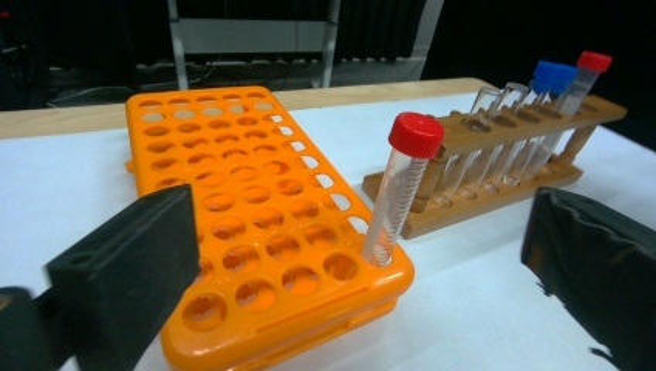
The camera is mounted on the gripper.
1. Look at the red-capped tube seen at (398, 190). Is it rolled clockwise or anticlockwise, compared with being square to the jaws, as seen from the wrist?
clockwise
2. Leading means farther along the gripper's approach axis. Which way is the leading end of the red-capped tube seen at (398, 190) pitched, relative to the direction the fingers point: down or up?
down
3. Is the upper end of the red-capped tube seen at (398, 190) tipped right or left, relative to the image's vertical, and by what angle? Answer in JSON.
{"direction": "right", "degrees": 19}
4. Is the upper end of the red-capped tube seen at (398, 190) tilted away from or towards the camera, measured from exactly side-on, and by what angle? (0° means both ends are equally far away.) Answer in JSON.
{"direction": "towards", "degrees": 37}
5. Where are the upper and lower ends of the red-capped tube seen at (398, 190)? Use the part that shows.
(423, 114) and (372, 264)
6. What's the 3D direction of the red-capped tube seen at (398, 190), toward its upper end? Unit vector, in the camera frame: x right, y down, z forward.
x=0.14, y=-0.79, z=-0.60
